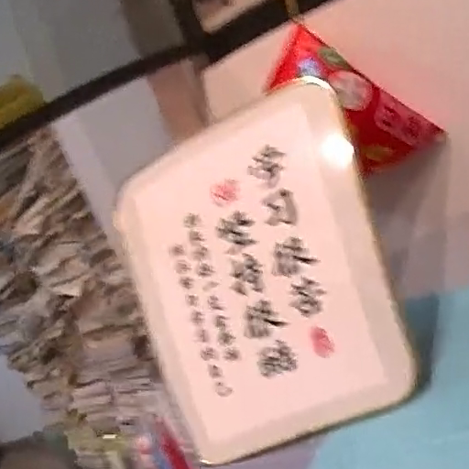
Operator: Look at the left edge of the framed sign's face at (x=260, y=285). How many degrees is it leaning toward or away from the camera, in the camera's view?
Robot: Away by 26 degrees
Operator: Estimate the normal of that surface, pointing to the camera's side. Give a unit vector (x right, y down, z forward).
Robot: [-0.48, -0.06, -0.87]
